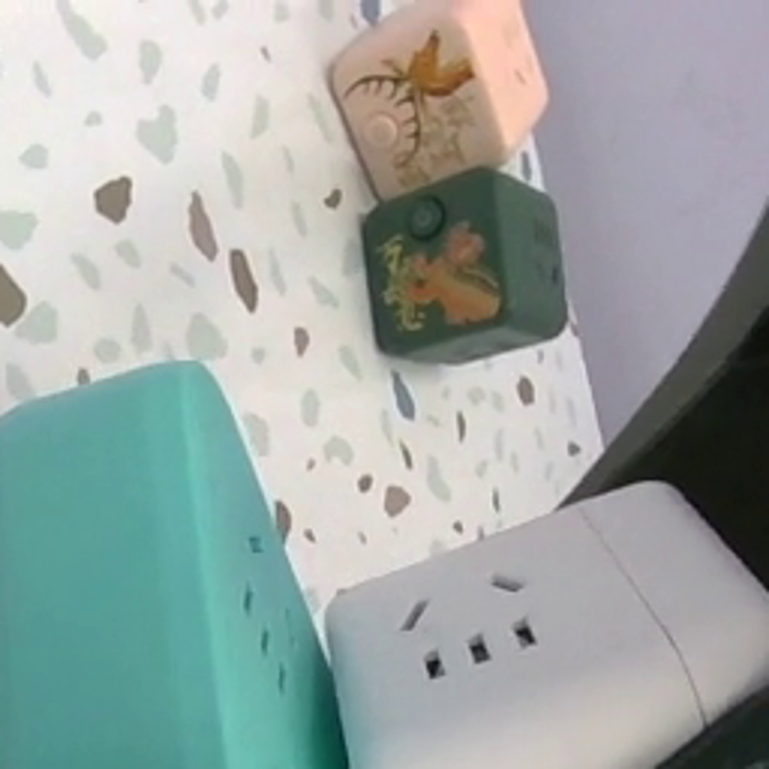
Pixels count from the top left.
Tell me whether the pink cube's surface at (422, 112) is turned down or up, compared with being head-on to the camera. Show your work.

Normal (right, down, forward): x=-0.33, y=0.41, z=-0.85
Result: down

